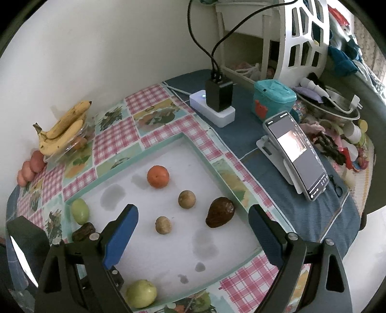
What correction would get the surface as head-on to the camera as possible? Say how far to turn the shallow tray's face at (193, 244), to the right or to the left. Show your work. Normal (right, down, forward): (-0.11, -0.56, -0.82)
Result: turn it right by 6 degrees
